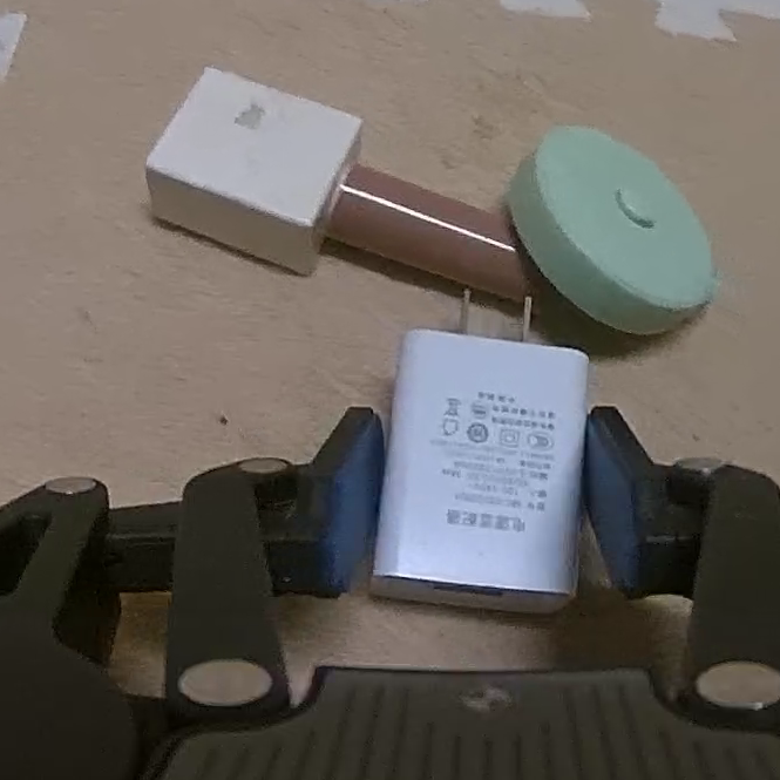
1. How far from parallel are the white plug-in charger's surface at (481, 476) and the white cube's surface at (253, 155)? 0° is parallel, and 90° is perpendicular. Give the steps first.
Normal (right, down, forward): [0.01, -0.29, -0.96]
Other normal: [0.10, -0.34, -0.94]
Result: 6°.
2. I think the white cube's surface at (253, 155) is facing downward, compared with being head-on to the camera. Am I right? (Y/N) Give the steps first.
Normal (right, down, forward): [0.10, -0.34, -0.94]
Result: N
